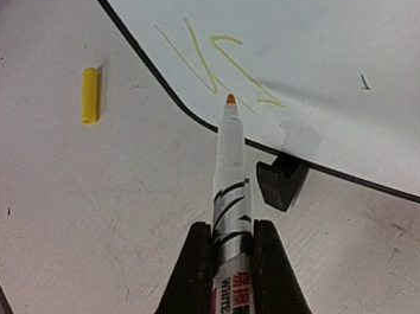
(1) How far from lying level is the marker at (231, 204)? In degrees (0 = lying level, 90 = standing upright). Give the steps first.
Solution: Ends: lower (233, 313); upper (231, 95)
Axis, upper to lower (right, down, forward): x=-0.04, y=0.69, z=-0.72
Up: x=-0.49, y=-0.20, z=-0.85
Result: 30°.
